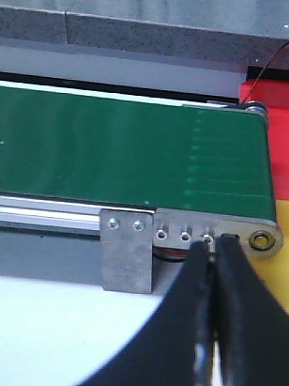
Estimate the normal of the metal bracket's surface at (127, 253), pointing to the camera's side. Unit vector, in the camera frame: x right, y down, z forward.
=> [-0.16, 0.58, -0.80]
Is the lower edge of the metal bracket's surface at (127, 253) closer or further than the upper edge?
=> Further.
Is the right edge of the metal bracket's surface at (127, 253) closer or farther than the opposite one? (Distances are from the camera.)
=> Closer.
